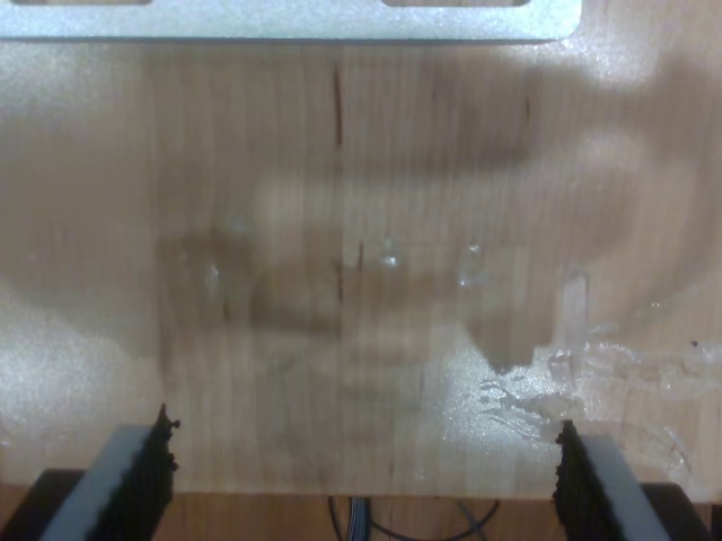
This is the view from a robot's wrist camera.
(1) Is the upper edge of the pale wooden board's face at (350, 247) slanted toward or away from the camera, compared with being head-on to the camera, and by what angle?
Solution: Toward the camera by 14 degrees
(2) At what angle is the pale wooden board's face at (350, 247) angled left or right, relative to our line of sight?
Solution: Left by 2 degrees
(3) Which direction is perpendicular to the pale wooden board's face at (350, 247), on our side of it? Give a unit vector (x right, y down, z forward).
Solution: x=-0.01, y=0.27, z=-0.96
